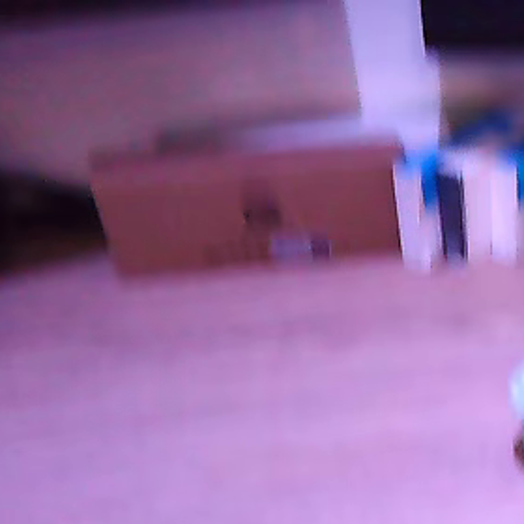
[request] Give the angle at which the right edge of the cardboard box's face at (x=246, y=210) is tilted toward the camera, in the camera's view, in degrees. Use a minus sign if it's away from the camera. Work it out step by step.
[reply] Normal (right, down, forward): (-0.03, 0.45, -0.89)
Result: 3
